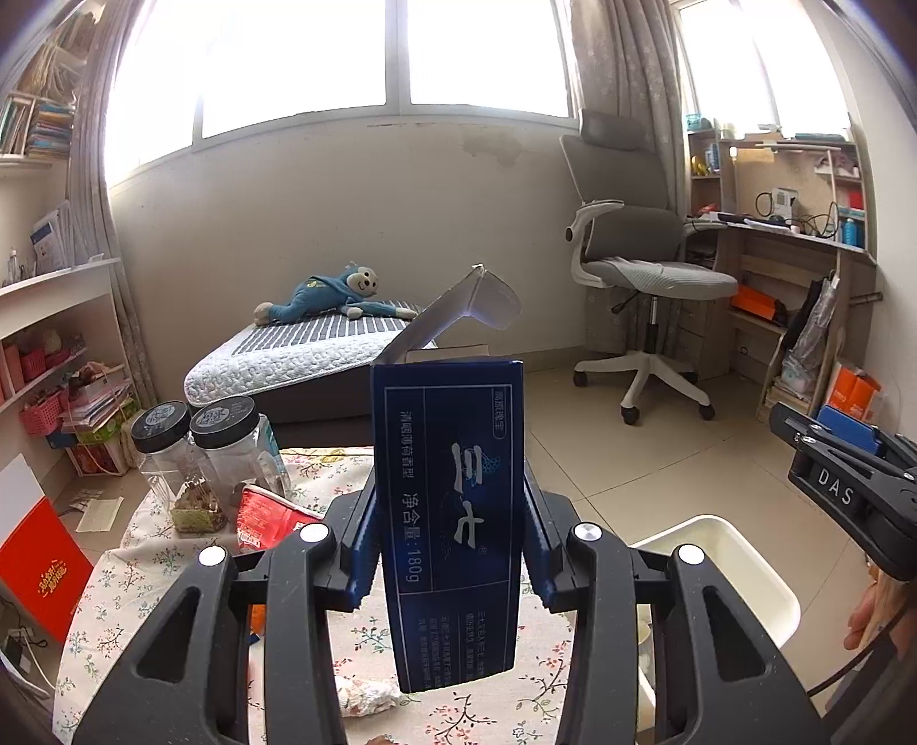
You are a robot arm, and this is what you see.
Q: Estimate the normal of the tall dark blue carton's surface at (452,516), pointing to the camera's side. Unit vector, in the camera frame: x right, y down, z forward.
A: x=0.18, y=-0.08, z=-0.98
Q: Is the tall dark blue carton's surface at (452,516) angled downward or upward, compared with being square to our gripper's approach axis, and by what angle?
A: Up by 19 degrees
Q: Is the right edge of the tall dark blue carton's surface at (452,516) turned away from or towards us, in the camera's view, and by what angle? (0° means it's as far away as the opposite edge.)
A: Away by 10 degrees
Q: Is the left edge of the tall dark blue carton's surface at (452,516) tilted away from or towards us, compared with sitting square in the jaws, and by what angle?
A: Towards by 9 degrees
